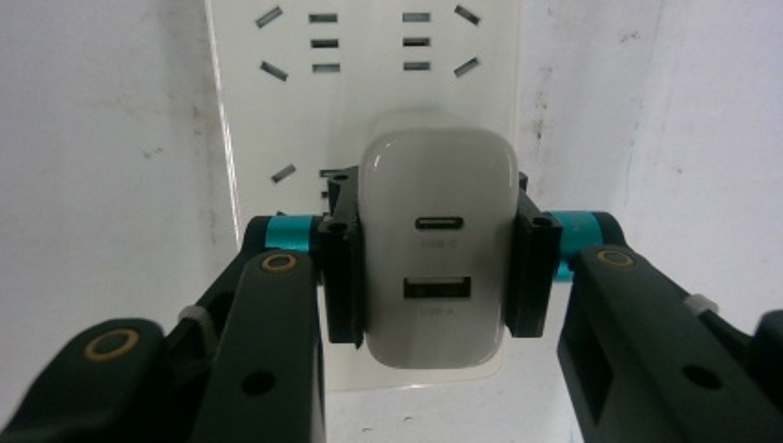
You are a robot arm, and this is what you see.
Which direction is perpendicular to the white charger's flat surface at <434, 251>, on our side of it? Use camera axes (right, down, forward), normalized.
[0.01, 0.26, -0.96]
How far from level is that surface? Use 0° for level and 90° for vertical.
5°
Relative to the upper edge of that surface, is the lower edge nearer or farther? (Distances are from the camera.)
farther
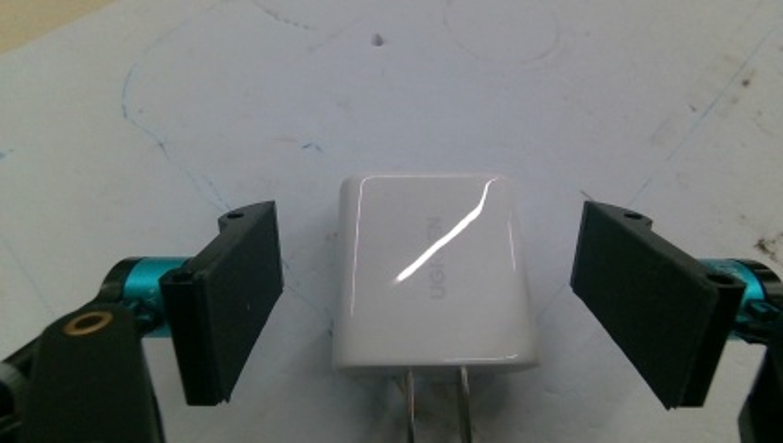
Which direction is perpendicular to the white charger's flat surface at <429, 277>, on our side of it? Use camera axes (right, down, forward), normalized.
[0.02, -0.44, -0.90]
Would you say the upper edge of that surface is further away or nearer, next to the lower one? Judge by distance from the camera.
further away
